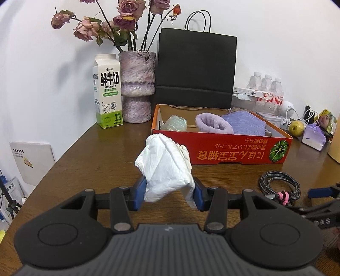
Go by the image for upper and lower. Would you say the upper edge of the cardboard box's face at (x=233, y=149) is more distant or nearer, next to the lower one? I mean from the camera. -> Nearer.
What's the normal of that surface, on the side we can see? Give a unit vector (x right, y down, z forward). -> (0.03, 0.44, -0.90)
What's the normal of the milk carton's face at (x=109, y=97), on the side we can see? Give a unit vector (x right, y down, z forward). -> (0.65, 0.33, -0.69)
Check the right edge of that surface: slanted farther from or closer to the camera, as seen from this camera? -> Farther from the camera.
